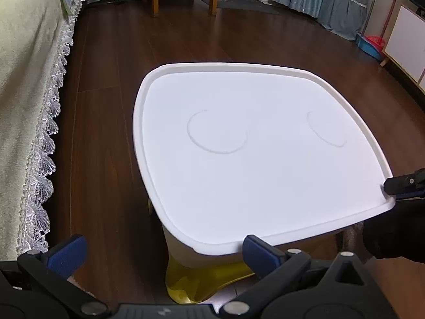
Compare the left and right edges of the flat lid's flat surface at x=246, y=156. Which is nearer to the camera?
left

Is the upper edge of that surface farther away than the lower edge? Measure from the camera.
yes

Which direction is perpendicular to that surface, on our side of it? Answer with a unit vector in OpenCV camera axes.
[0.16, -0.60, -0.78]

